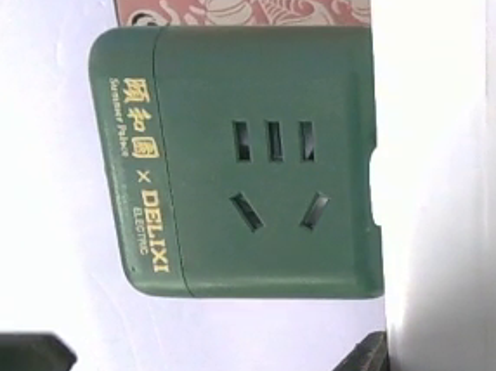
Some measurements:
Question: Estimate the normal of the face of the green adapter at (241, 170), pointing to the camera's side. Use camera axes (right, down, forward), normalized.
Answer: [-0.39, 0.16, -0.91]

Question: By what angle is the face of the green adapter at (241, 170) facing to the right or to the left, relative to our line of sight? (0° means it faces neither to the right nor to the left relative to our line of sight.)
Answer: 24° left.

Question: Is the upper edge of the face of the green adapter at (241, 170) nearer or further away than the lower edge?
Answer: Nearer.

